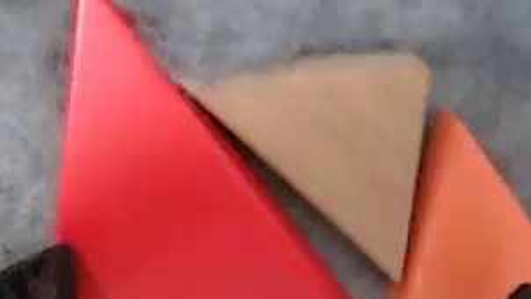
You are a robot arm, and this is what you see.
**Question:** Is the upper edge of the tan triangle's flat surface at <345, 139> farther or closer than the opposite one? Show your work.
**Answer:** Normal (right, down, forward): [0.09, 0.39, -0.92]
Result: closer

